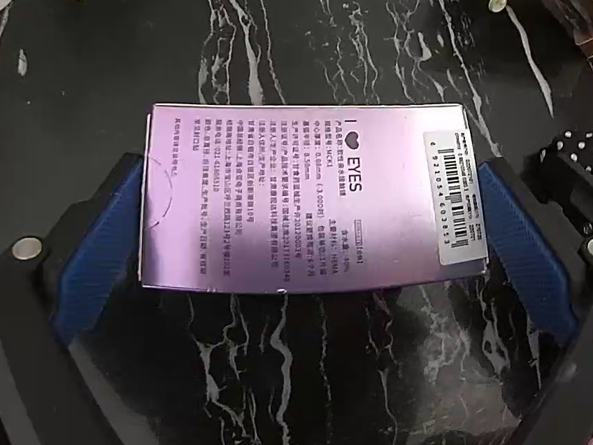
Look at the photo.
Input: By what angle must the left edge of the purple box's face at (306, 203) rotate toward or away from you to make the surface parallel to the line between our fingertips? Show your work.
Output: Normal (right, down, forward): x=0.07, y=-0.10, z=-0.99
Line between the fingertips: x=1.00, y=0.01, z=-0.02
Result: Turn it away from me by 5°.
